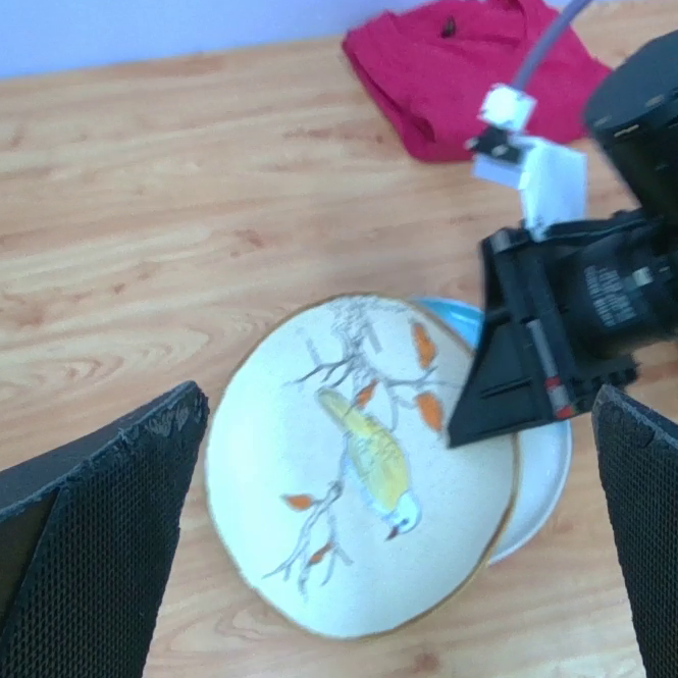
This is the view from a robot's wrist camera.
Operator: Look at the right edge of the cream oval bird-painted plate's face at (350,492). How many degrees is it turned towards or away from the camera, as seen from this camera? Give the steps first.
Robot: Normal (right, down, forward): (-0.28, -0.38, -0.88)
Result: 15 degrees towards
